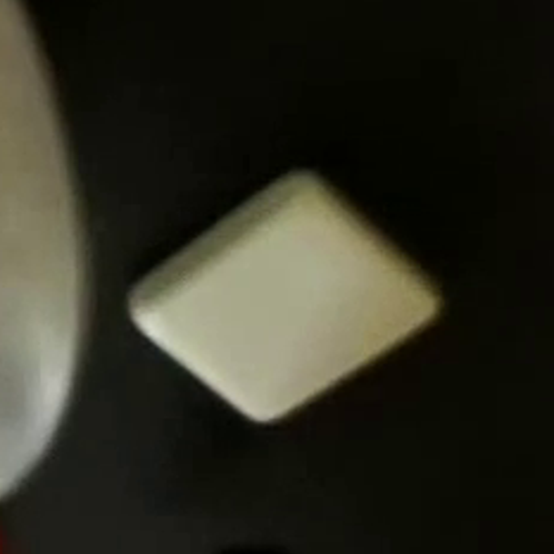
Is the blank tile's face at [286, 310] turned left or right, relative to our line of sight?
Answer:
Right
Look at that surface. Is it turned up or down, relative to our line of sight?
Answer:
Down
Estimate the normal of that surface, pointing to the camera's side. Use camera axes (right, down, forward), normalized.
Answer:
x=0.19, y=0.58, z=-0.79
